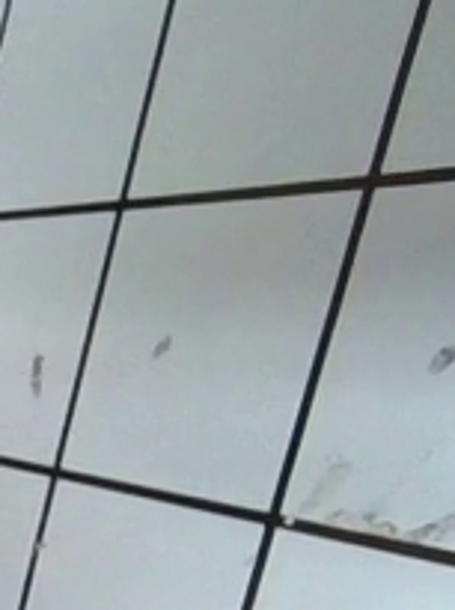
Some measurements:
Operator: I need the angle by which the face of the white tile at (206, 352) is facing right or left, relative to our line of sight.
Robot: Left by 45°.
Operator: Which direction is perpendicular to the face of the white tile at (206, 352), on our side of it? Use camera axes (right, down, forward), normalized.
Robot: [-0.69, -0.20, -0.70]
